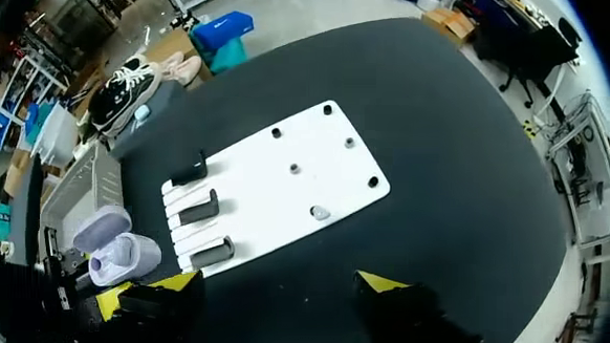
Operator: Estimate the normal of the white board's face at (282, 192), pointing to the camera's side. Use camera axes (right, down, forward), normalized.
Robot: (-0.09, -0.36, -0.93)
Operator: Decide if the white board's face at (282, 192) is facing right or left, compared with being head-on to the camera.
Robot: Left
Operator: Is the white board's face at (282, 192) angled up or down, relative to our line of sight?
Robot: Up
